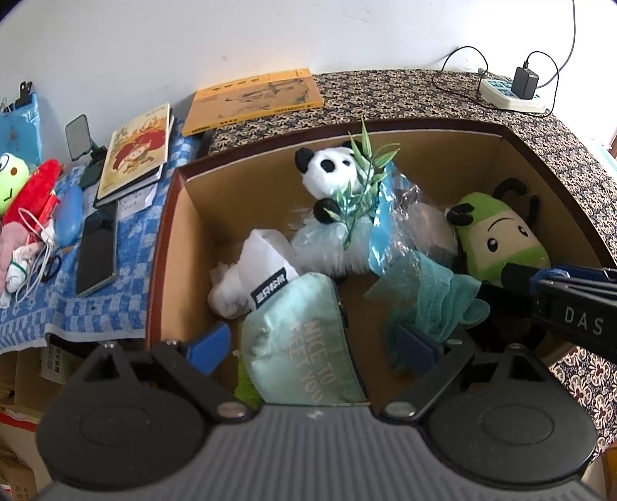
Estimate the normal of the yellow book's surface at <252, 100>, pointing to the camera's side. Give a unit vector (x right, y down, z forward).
[-0.09, -0.52, -0.85]
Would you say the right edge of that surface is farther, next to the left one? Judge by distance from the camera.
No
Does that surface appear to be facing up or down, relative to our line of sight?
Up
